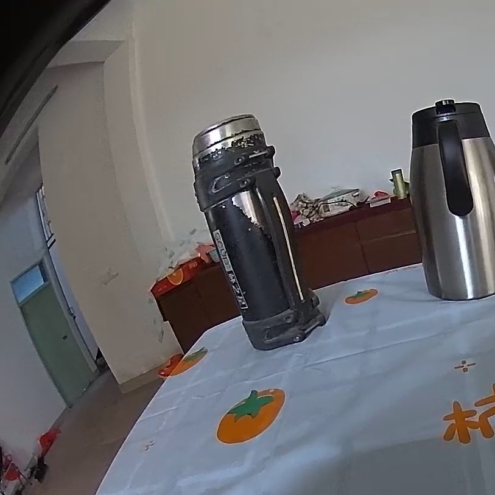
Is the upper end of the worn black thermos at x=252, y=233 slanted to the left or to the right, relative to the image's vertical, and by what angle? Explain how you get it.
Ends: upper x=228, y=118; lower x=289, y=346
Result: 15 deg left.
